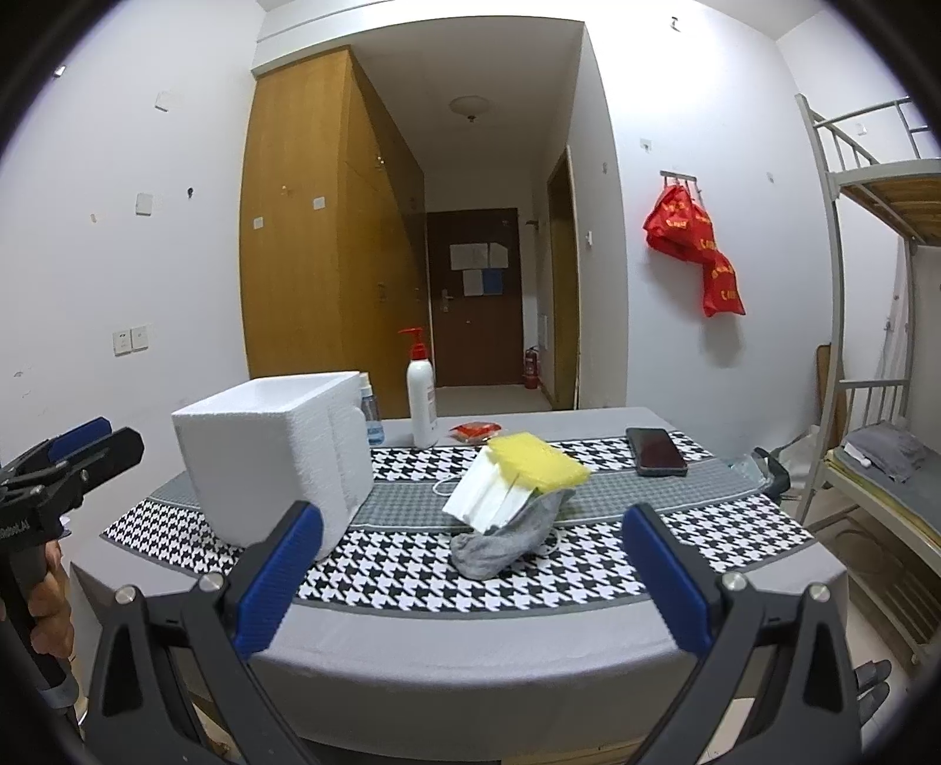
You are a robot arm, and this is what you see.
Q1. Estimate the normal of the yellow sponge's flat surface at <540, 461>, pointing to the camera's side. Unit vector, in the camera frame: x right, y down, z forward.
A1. [0.06, -0.95, -0.31]

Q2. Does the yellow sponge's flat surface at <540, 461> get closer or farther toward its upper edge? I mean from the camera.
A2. farther

